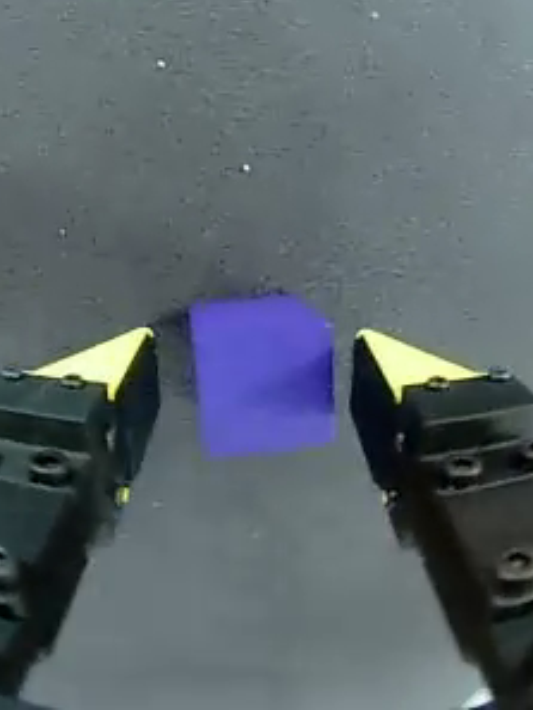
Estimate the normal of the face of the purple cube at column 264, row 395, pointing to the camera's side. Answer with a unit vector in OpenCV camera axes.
x=0.18, y=0.30, z=-0.94
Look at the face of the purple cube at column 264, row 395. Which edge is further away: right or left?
The right edge.
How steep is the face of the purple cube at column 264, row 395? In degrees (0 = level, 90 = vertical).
1°.
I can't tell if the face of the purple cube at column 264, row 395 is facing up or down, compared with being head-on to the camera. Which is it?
Down.
